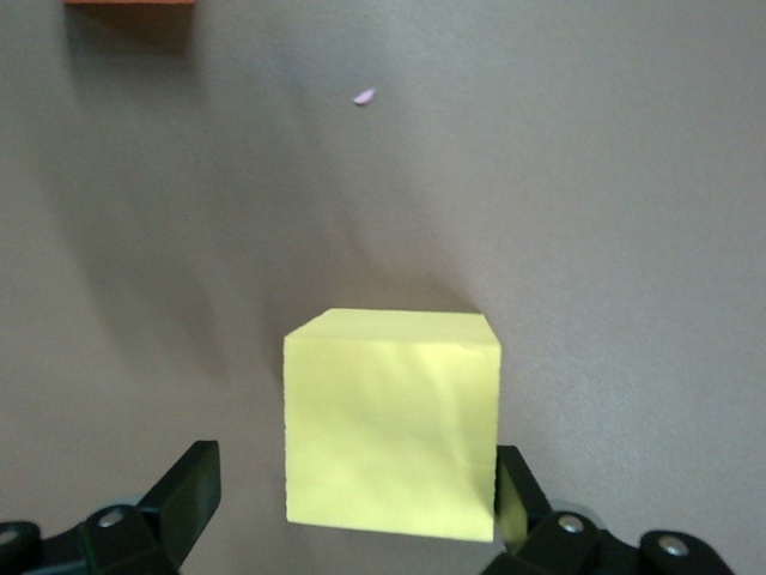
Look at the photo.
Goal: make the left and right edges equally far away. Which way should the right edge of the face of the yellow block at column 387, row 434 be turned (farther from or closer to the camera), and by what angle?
turn it 6° farther from the camera

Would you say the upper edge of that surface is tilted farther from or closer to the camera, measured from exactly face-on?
closer to the camera

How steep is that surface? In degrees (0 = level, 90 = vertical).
1°

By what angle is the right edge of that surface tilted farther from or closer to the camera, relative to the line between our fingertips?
6° closer to the camera

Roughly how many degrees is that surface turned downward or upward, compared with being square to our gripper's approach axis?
0°

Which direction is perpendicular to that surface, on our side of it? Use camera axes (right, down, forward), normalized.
[-0.11, 0.08, -0.99]

